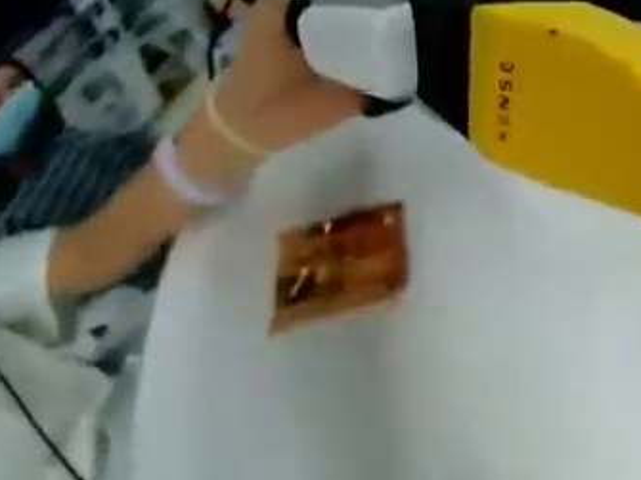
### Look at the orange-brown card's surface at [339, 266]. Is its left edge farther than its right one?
Yes.

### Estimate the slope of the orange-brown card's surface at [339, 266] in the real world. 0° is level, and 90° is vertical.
0°.

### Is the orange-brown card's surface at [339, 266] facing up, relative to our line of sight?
Yes.

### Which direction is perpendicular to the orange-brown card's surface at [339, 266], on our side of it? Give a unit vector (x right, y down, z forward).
x=-0.39, y=-0.64, z=-0.66

